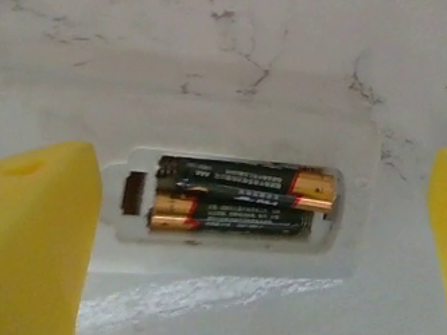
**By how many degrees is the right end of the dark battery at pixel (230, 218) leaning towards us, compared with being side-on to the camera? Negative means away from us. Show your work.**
Ends: right (311, 225); left (149, 211)
Axis, left to right (right, down, forward): (0.96, 0.12, 0.25)
Result: -16

